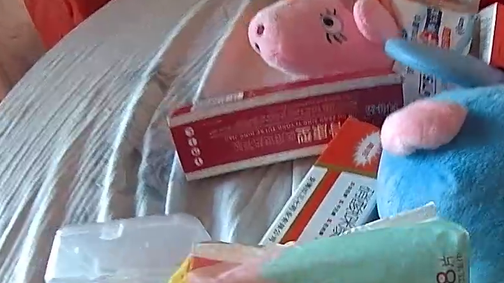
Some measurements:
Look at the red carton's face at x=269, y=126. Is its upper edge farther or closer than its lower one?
closer
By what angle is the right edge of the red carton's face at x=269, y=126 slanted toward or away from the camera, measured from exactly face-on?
0°
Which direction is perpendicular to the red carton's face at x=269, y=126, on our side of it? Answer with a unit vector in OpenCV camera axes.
(-0.04, 0.35, -0.94)
